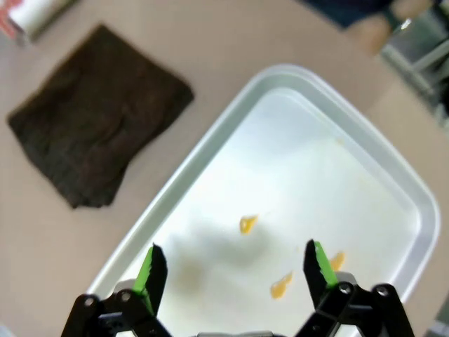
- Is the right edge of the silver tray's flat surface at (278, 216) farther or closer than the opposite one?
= Farther.
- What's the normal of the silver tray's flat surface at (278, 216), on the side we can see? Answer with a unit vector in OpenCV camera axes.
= (0.11, -0.14, -0.98)
